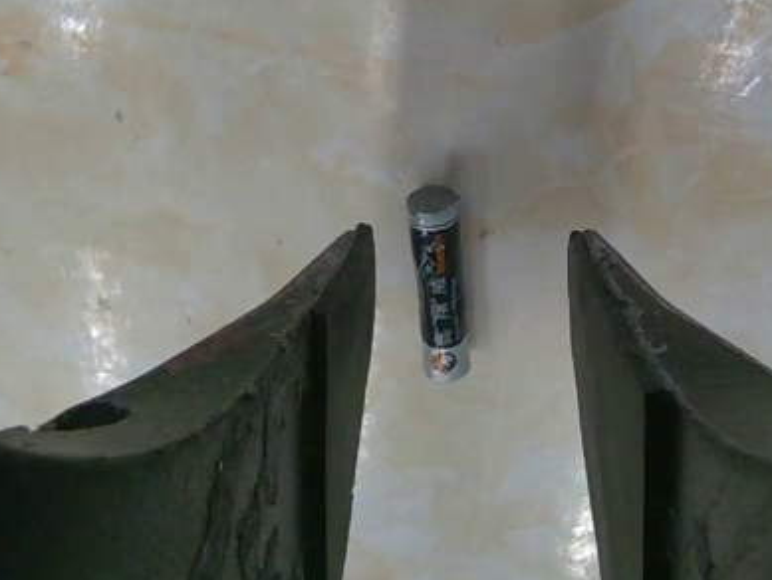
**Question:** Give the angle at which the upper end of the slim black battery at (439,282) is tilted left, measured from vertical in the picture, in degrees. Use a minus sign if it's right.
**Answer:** 4

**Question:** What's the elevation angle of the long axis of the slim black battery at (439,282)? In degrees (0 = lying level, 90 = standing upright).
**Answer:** 2°

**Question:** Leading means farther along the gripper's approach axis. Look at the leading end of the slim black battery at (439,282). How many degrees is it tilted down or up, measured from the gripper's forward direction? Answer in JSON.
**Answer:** {"direction": "up", "degrees": 69}

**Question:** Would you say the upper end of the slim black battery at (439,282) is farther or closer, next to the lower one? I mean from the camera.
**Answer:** Closer

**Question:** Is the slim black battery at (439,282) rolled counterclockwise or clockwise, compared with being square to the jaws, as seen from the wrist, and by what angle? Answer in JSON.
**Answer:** {"direction": "counterclockwise", "degrees": 3}

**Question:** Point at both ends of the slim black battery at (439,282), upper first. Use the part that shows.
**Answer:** (432,185) and (447,382)

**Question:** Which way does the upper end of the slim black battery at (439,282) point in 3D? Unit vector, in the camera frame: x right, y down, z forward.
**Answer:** (-0.10, -0.77, -0.63)

